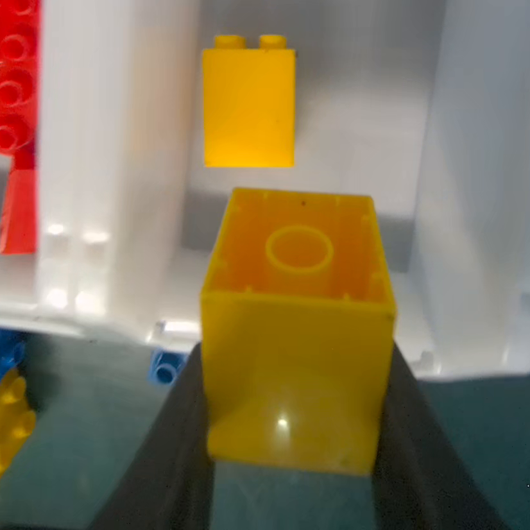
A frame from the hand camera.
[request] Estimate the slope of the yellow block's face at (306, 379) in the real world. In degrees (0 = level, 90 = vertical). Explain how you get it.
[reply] Normal (right, down, forward): x=-0.09, y=0.52, z=-0.85
Up: x=-0.05, y=0.43, z=-0.90
Result: 7°
